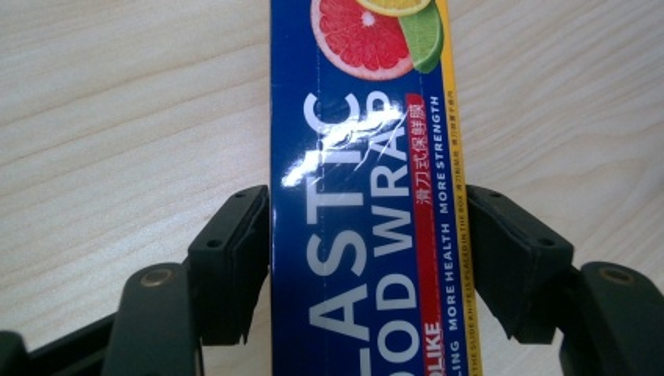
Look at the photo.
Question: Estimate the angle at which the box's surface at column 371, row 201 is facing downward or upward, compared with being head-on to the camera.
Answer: 5 deg up

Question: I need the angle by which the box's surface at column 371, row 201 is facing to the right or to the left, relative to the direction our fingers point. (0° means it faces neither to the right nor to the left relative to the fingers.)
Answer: 9 deg right

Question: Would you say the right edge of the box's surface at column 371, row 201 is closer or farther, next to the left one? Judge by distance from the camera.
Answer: farther

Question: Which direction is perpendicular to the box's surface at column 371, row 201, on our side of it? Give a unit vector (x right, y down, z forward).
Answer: [0.14, -0.12, -0.98]

